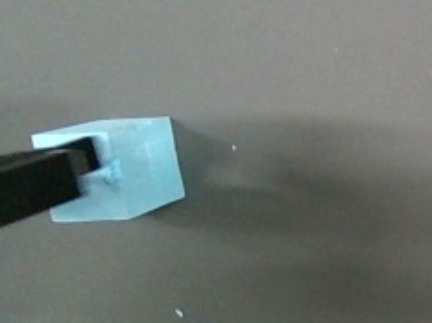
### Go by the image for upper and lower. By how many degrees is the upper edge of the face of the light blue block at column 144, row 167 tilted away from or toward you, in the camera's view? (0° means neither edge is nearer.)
4 degrees away from me

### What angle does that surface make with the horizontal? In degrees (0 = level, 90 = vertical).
86 degrees

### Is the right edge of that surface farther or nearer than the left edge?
Farther

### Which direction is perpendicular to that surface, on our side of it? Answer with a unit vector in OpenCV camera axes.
[0.77, -0.05, -0.63]

